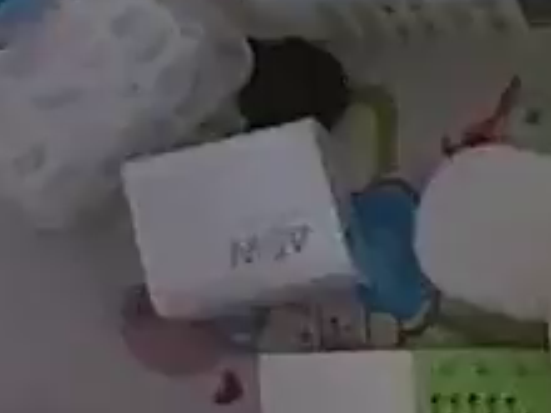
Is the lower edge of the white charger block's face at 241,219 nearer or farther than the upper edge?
Nearer
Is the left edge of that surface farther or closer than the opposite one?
Farther
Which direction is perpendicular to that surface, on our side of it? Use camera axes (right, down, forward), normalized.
[-0.28, -0.19, -0.94]
